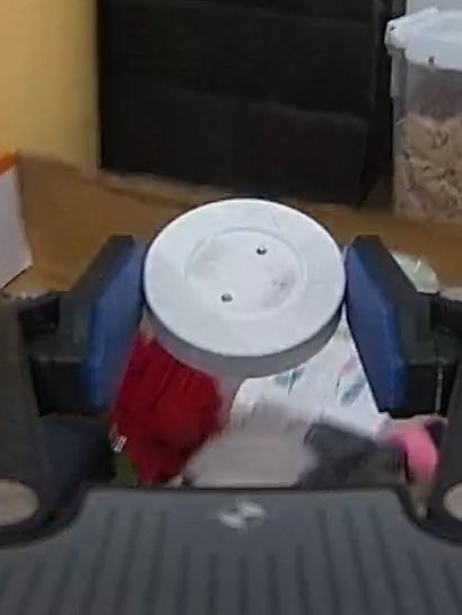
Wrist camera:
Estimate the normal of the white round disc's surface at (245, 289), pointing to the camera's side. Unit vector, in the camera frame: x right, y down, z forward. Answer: x=-0.01, y=-0.60, z=-0.80
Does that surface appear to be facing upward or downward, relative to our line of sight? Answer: upward
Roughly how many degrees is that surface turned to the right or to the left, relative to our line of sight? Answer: 1° to the right
